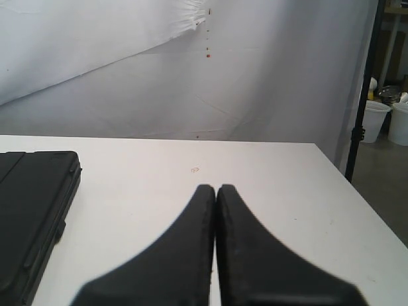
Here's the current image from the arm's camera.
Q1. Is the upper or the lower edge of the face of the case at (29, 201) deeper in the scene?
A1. The upper edge

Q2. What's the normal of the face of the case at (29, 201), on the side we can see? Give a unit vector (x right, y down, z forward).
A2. [0.08, -0.90, -0.44]

